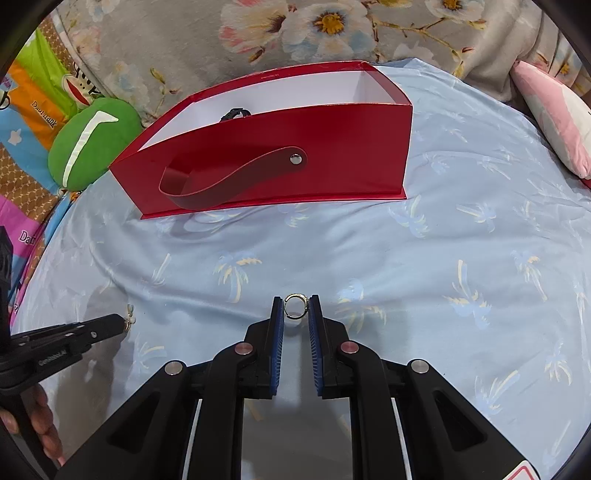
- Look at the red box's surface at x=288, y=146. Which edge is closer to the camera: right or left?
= right
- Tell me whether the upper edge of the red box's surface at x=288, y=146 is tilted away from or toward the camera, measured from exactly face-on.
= toward
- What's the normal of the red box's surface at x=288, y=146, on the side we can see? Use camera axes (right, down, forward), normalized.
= (-0.10, 0.80, -0.59)
